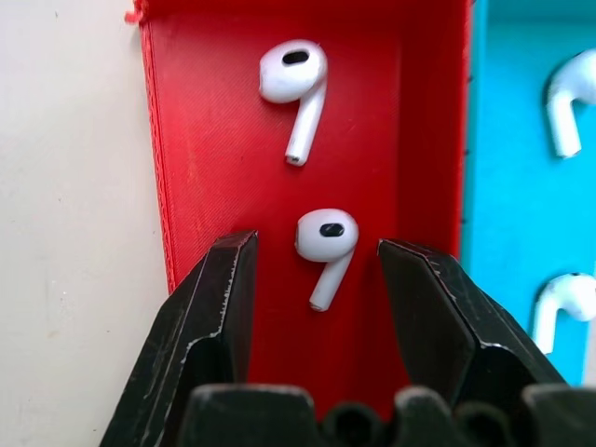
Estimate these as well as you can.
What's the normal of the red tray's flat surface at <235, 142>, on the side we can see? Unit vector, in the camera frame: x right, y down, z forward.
[0.14, 0.15, -0.98]
